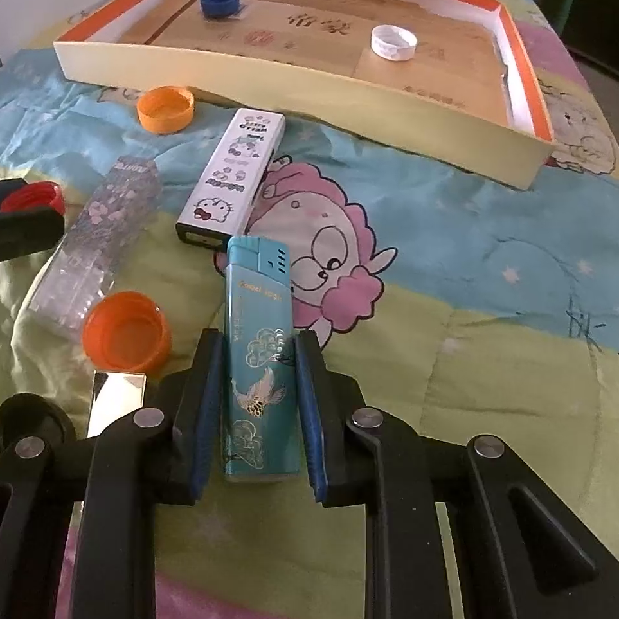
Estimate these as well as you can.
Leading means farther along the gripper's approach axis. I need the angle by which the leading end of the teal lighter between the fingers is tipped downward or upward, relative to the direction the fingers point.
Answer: Up by 43 deg
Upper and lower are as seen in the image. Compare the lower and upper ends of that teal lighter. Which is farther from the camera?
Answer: Upper
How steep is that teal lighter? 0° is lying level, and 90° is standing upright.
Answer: 3 deg
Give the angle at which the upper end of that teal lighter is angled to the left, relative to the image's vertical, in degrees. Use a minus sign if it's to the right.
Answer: 2
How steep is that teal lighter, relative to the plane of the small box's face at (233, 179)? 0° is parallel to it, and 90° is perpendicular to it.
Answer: 2 deg
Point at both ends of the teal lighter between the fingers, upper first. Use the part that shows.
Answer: (256, 236) and (264, 481)
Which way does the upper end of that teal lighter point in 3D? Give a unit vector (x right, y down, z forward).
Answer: [-0.09, -0.92, 0.37]
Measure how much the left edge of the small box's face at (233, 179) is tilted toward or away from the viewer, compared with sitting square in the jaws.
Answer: Away by 2 deg
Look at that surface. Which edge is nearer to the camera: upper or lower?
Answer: Lower
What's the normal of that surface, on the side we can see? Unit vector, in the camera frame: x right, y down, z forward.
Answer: [0.08, -0.41, -0.91]
